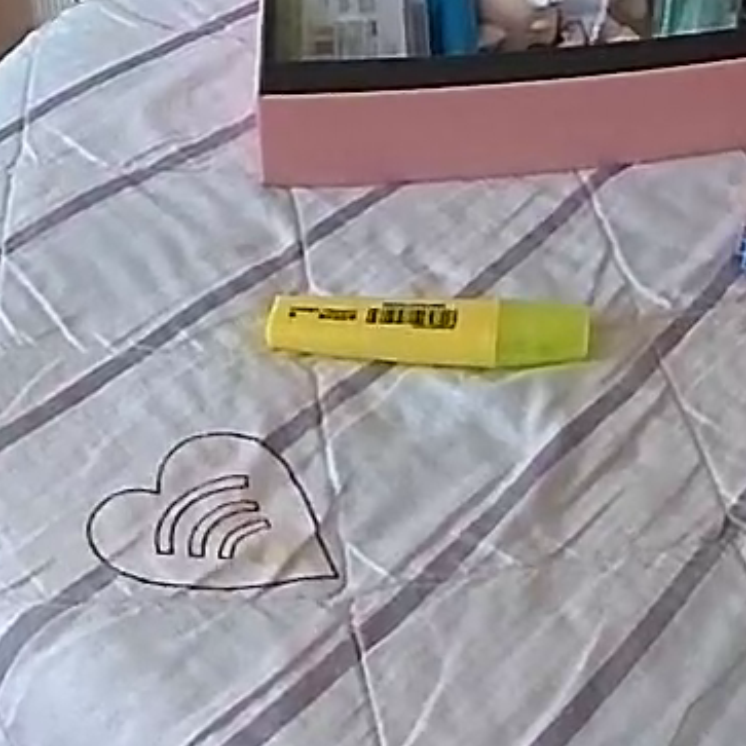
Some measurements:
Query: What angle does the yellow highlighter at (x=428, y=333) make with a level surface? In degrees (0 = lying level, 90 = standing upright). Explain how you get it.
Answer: Ends: right (x=591, y=336); left (x=264, y=322)
Axis, left to right (right, down, forward): x=0.99, y=0.08, z=-0.15
Up: x=0.01, y=-0.64, z=-0.77
Result: 4 degrees
